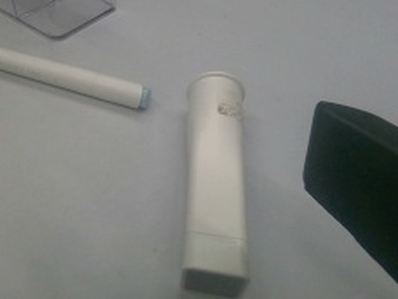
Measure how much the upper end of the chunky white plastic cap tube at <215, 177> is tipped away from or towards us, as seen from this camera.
Away from us by 37 degrees
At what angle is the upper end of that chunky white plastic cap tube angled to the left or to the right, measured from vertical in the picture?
To the left by 1 degree
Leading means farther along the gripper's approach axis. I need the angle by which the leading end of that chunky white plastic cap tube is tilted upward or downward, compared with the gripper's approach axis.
Upward by 27 degrees
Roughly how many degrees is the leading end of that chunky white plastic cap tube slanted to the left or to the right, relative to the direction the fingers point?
To the right by 13 degrees
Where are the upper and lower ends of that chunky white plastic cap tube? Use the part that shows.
<214, 72> and <217, 295>
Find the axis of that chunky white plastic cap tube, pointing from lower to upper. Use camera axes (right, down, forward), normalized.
x=0.03, y=-0.79, z=0.62
